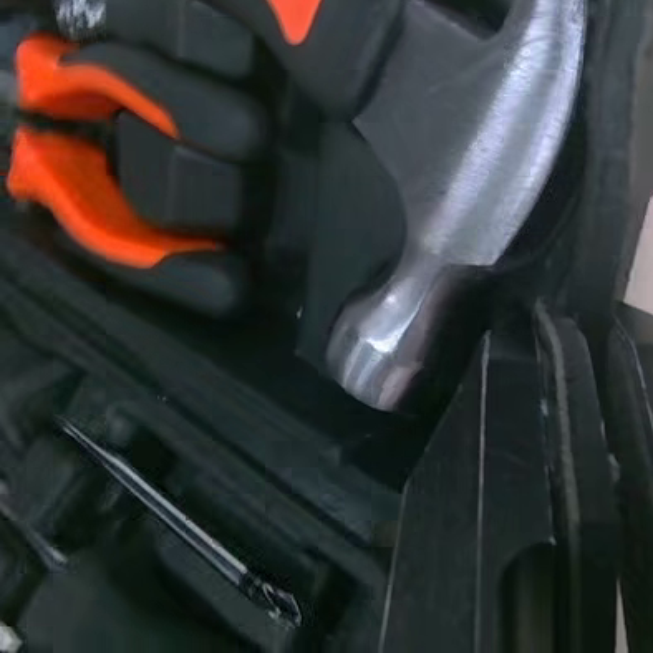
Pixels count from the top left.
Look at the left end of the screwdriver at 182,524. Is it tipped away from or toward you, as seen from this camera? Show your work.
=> Ends: left 60,418; right 298,626
Axis, right to left (right, down, forward): x=-0.67, y=-0.40, z=0.62
Result: Away from me.
